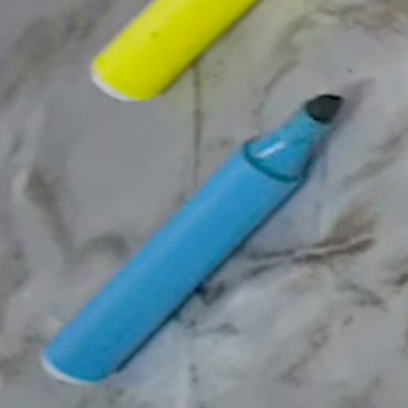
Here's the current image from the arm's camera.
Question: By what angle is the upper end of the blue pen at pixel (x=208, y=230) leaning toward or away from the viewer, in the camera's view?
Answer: 45° toward the viewer

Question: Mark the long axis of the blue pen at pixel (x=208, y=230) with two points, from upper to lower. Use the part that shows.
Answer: (x=339, y=98) and (x=61, y=379)

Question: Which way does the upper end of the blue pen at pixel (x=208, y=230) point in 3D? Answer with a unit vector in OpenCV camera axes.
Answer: x=0.45, y=-0.57, z=-0.69

